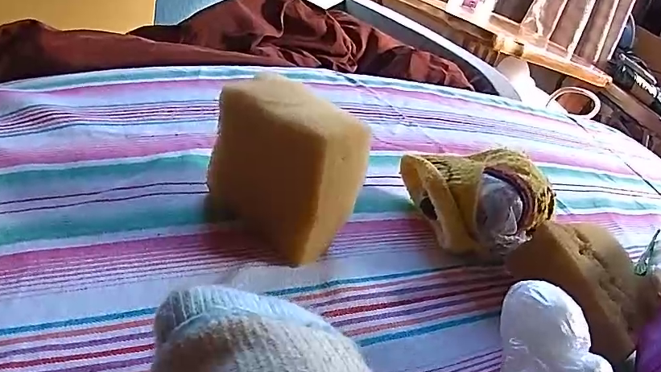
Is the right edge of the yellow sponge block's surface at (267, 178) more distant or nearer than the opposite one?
nearer
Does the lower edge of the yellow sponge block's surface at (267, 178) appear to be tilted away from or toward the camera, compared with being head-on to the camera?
away from the camera
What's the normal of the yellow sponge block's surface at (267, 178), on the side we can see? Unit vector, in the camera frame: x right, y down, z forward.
x=-0.57, y=0.18, z=-0.80
